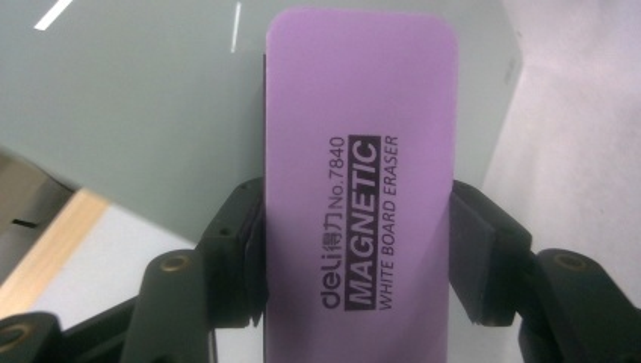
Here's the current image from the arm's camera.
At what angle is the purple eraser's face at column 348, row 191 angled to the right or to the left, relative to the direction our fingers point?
right by 5 deg
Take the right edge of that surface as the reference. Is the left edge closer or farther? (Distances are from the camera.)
closer
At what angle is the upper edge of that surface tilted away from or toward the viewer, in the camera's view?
toward by 3 deg
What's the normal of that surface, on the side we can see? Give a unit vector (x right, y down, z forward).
(0.08, 0.03, -1.00)
